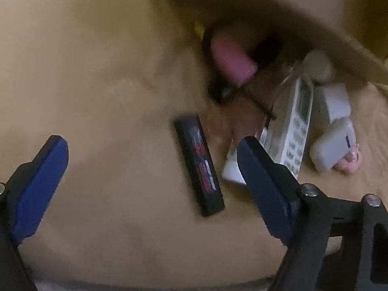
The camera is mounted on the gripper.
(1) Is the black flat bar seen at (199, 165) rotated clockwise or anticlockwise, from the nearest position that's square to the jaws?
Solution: Anticlockwise
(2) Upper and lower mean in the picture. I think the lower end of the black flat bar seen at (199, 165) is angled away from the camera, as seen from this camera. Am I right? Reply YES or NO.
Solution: YES
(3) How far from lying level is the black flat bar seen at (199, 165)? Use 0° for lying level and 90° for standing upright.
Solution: 3 deg
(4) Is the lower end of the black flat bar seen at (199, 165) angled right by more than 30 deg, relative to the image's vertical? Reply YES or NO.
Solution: NO
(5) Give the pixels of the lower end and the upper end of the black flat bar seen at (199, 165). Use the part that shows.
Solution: (214, 215) and (183, 114)
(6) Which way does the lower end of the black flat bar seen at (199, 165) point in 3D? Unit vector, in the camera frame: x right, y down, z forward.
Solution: [0.29, 0.95, 0.14]
